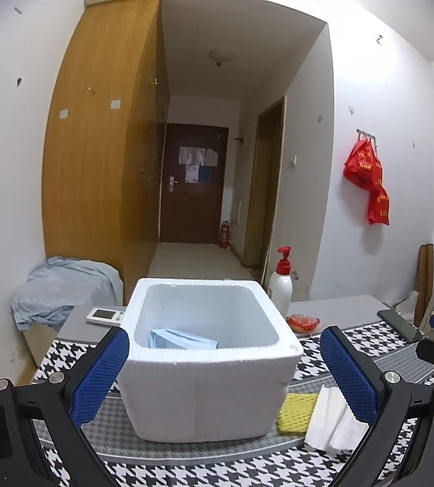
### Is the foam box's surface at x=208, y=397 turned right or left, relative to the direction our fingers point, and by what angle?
right by 9 degrees

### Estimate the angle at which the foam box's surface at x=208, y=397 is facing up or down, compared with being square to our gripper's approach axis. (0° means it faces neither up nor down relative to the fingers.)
down by 4 degrees

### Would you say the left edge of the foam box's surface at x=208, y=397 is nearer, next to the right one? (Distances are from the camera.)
yes

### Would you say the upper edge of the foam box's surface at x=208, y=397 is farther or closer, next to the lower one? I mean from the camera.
closer

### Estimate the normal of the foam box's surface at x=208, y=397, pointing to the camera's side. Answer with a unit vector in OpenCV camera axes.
x=0.14, y=0.25, z=-0.96

